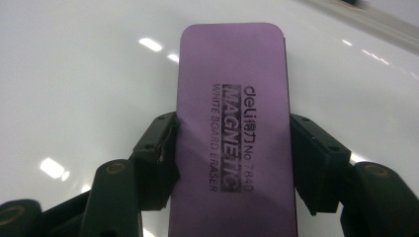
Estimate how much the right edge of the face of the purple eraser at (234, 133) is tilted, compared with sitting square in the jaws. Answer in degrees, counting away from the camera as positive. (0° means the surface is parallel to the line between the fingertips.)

-6

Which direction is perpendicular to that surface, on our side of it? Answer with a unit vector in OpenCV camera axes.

(-0.09, -0.20, -0.98)

